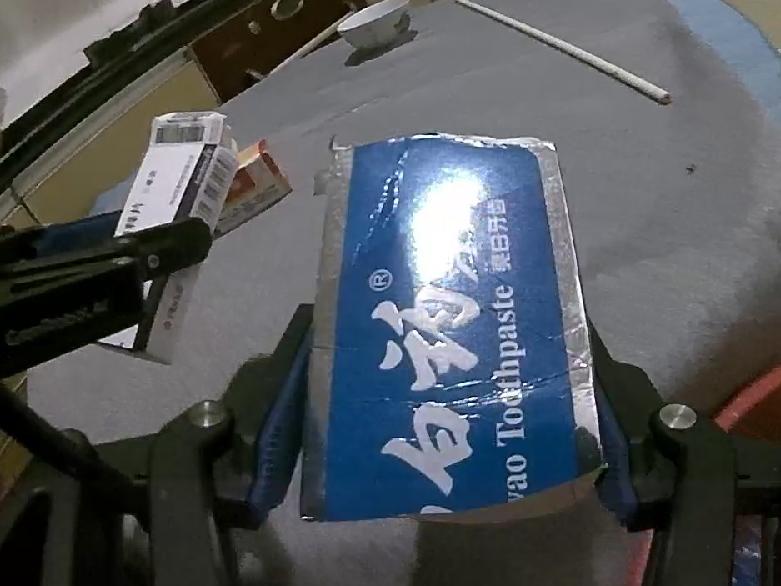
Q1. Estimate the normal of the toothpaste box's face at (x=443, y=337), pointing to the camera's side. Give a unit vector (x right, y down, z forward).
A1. [-0.11, -0.43, -0.89]

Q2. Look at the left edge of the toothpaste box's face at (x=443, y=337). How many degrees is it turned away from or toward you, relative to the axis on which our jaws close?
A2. Away from me by 2°.

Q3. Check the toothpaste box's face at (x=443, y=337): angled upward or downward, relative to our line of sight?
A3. Upward.

